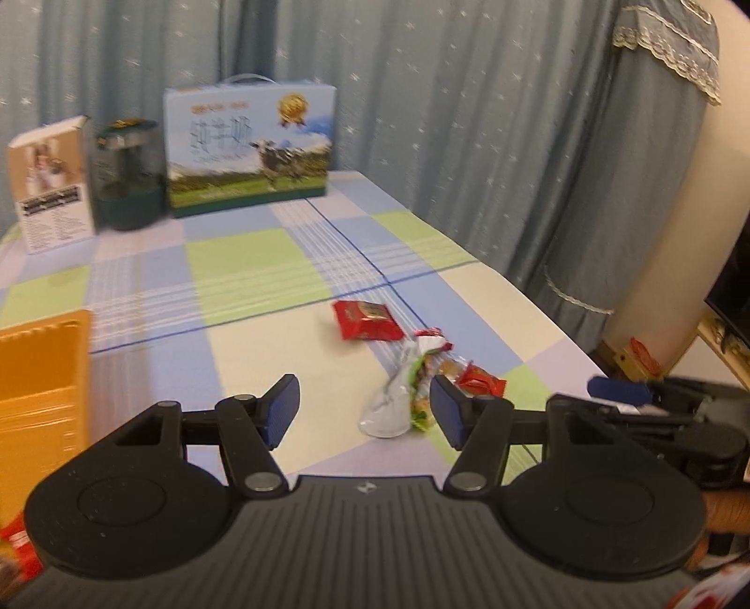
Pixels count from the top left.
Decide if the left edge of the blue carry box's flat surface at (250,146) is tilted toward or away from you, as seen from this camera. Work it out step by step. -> Normal (right, down, forward): (0.51, 0.57, -0.65)
Result: Toward
